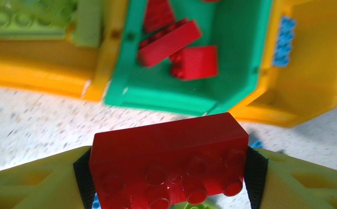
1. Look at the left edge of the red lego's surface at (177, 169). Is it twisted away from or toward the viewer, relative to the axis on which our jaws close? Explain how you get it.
Normal (right, down, forward): x=0.18, y=0.41, z=-0.89
Line between the fingertips: x=1.00, y=0.00, z=-0.02
Result: Toward the viewer.
